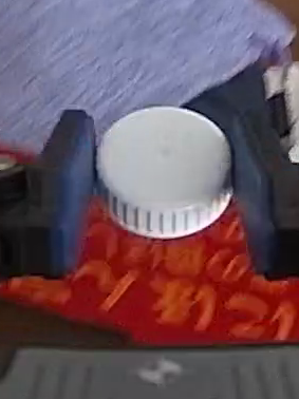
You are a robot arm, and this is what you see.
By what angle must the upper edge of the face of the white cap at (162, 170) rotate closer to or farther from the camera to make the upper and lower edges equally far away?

turn it closer to the camera by 43°

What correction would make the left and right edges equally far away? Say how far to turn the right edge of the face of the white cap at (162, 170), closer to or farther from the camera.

turn it closer to the camera by 5°

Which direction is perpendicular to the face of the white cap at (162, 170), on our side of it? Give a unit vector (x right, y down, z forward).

[0.06, -0.65, -0.75]

